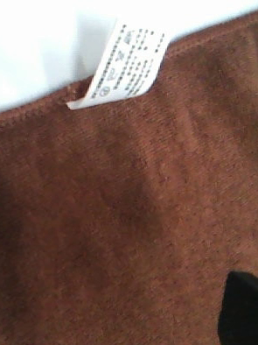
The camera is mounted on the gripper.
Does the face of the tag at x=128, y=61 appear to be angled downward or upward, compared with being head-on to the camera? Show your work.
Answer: Normal (right, down, forward): [0.59, 0.53, -0.61]
Result: Down
